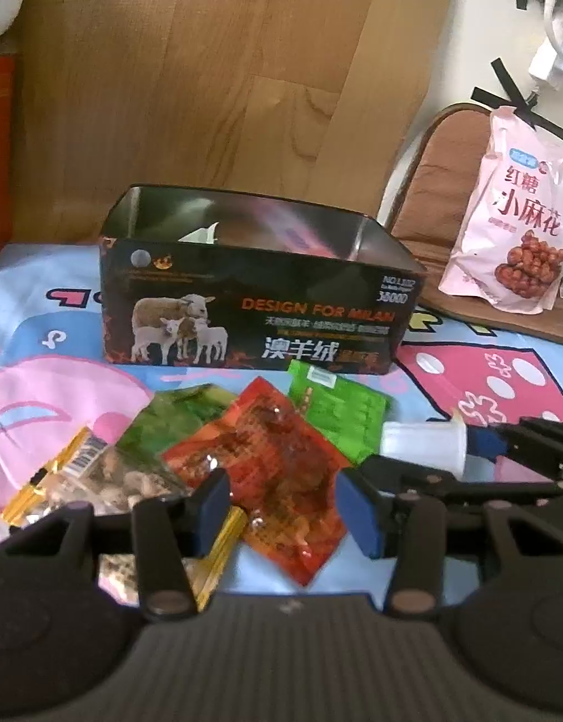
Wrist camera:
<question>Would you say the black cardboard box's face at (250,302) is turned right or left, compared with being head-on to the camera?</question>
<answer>right</answer>
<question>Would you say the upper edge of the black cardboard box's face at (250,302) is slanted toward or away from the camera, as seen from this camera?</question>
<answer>toward the camera</answer>
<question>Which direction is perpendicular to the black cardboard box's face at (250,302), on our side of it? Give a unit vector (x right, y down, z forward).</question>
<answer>[0.19, 0.61, -0.77]</answer>
